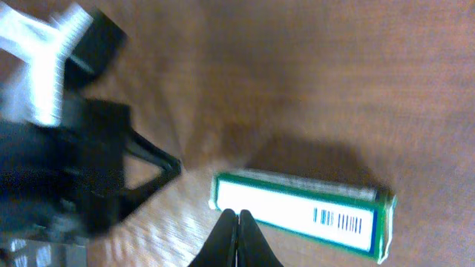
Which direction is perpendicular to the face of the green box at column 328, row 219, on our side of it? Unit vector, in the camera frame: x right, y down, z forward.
x=-0.55, y=-0.01, z=-0.84
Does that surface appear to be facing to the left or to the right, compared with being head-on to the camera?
left
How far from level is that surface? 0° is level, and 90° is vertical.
5°
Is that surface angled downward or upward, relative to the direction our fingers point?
up
